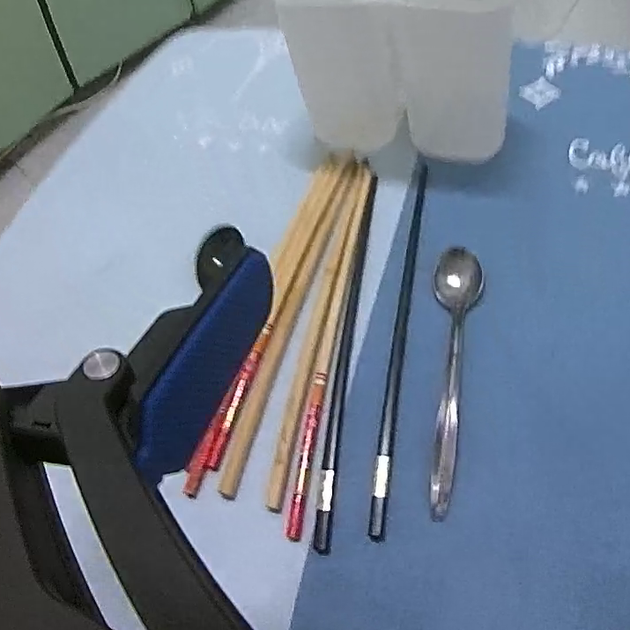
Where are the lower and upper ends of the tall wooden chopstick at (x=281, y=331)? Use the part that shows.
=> (x=223, y=496) and (x=350, y=165)
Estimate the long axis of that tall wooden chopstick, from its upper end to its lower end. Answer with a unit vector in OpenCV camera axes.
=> (-0.32, 0.84, -0.44)
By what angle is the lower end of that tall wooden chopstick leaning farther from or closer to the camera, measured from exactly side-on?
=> 26 degrees closer to the camera
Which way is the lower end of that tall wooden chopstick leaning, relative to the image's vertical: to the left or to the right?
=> to the left
